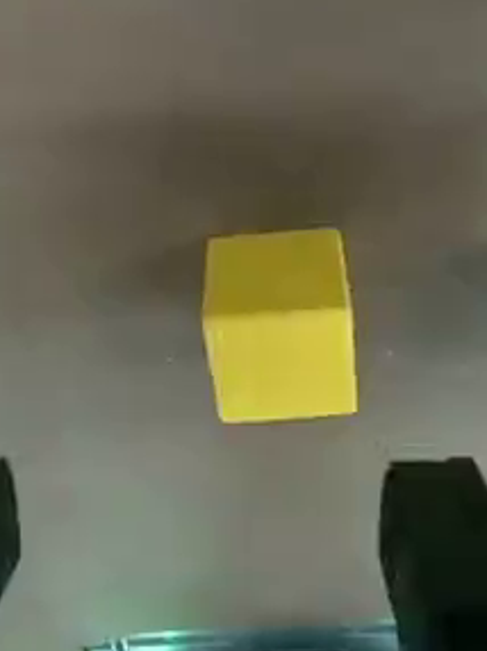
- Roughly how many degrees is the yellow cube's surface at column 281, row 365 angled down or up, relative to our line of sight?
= Down by 43°.
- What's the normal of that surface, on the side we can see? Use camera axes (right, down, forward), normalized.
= [-0.02, 0.65, -0.76]
